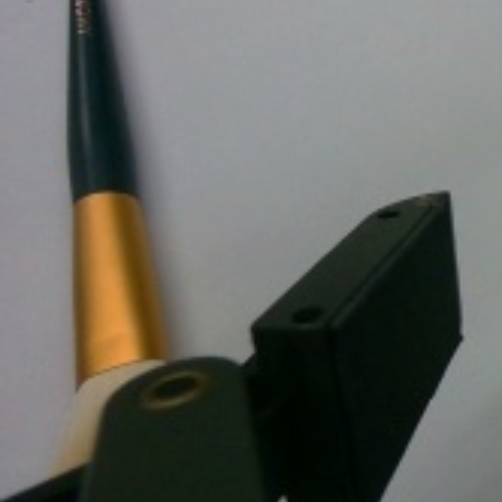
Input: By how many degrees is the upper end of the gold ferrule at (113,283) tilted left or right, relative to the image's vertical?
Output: 7° left
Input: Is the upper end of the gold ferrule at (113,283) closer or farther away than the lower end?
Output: farther away
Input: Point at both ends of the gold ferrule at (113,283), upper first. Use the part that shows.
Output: (103,194) and (124,373)
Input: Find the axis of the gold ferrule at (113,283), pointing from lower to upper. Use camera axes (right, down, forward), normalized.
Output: x=-0.19, y=-0.79, z=0.58
